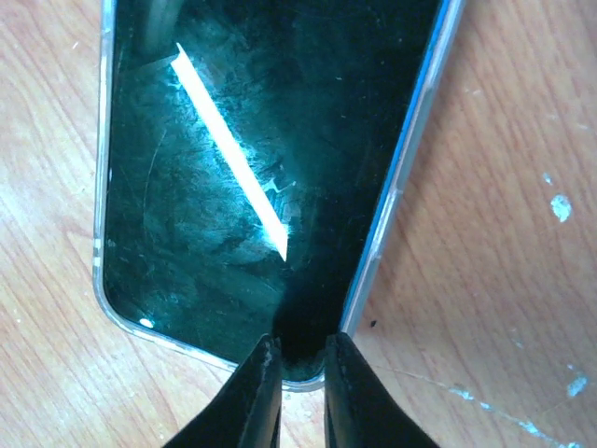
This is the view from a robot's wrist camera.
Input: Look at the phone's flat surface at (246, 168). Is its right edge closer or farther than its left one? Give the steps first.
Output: Normal (right, down, forward): [-0.21, 0.24, -0.95]
Result: Closer
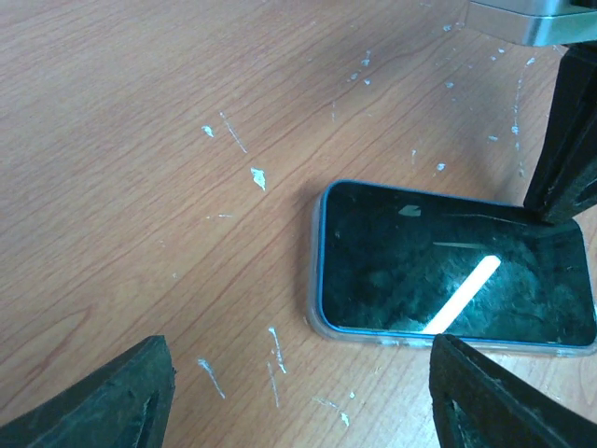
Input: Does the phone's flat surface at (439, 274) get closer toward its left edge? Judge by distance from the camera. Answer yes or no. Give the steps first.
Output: Normal (right, down, forward): [0.19, -0.27, -0.95]
Result: Yes
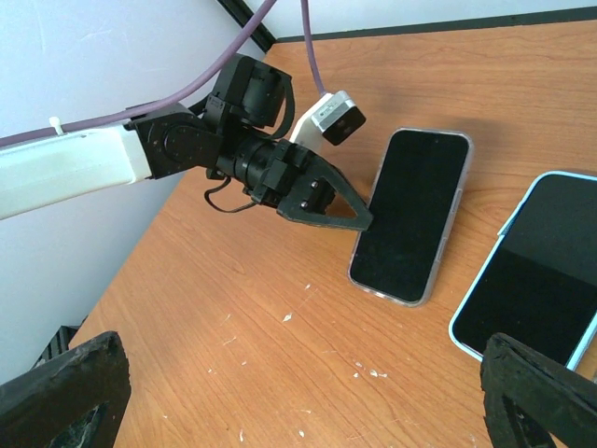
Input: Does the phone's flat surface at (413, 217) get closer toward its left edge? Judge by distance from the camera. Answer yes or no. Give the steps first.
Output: Normal (right, down, forward): [-0.61, -0.21, -0.77]
Result: No
